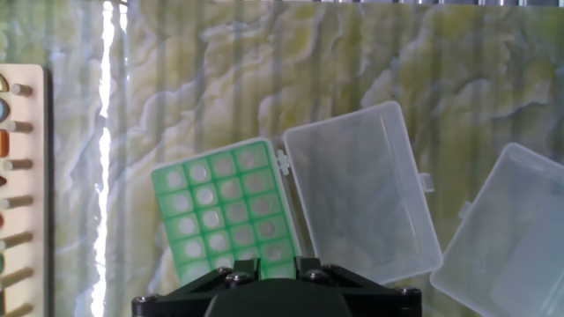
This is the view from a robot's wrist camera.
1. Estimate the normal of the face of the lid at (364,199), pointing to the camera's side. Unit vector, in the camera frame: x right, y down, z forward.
x=-0.05, y=0.02, z=-1.00
